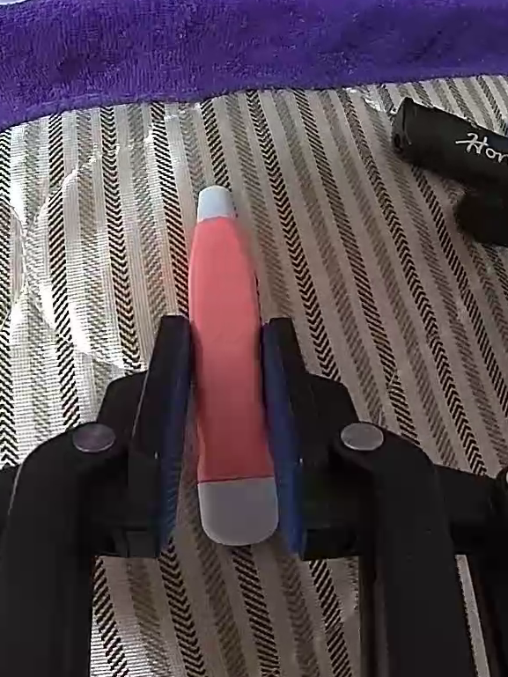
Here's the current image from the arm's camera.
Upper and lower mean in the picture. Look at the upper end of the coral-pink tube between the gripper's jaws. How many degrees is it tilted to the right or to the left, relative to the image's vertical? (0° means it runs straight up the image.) 4 deg left
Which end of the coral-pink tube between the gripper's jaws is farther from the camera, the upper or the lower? upper
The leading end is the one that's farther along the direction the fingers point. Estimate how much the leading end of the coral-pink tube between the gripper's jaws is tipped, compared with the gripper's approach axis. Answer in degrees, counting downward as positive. -45
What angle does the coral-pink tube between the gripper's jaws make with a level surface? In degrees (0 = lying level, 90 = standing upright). 2 deg
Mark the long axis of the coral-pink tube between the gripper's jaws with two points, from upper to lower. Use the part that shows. (217, 185) and (241, 546)
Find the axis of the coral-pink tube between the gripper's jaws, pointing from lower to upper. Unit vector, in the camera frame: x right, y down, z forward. [-0.08, -0.96, 0.25]
